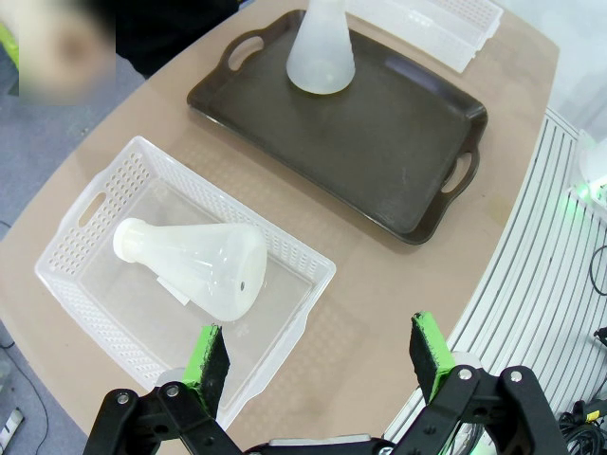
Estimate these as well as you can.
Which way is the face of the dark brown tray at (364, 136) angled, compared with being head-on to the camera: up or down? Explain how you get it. Normal (right, down, forward): (0.03, -0.32, -0.95)
Result: Up.
